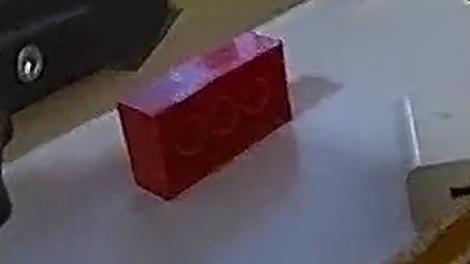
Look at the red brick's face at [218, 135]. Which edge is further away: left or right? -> Right.
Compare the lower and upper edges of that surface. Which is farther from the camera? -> Lower.
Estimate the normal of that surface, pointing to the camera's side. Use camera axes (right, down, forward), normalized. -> [0.66, 0.16, -0.74]
